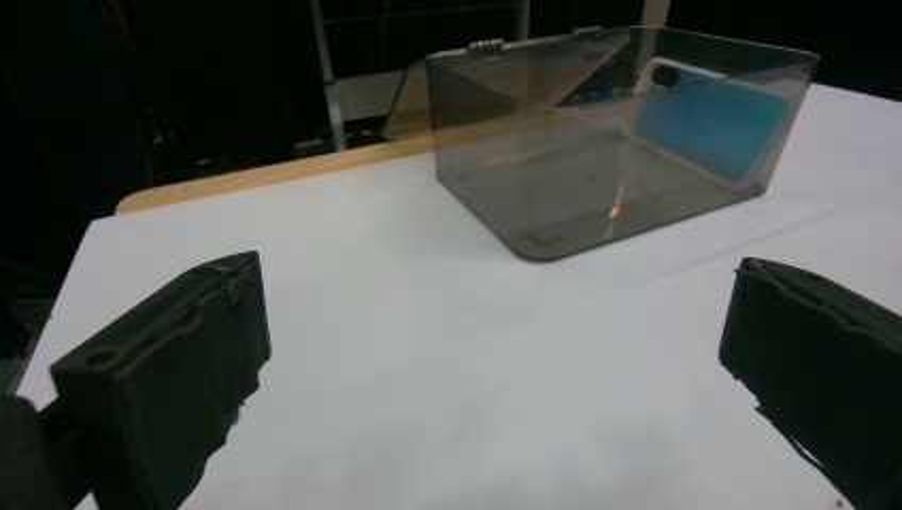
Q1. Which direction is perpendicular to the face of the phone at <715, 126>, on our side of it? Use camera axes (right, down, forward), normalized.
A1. x=0.41, y=0.52, z=-0.75

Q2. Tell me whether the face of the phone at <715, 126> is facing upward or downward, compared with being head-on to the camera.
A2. Down.

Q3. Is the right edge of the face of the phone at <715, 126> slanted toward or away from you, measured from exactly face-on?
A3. Away.

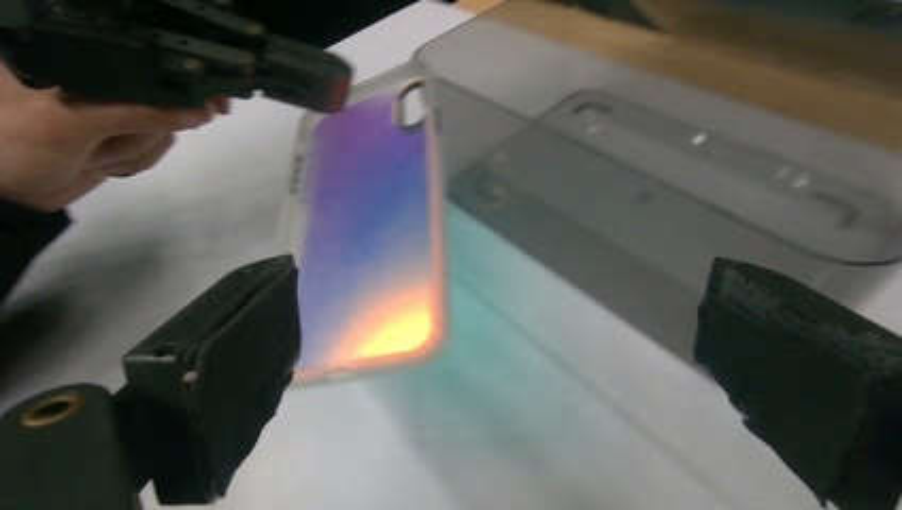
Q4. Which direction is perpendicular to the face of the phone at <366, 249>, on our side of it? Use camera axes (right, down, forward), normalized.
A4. x=-0.42, y=-0.53, z=-0.73

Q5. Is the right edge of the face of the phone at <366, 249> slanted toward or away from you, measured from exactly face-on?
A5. Toward.

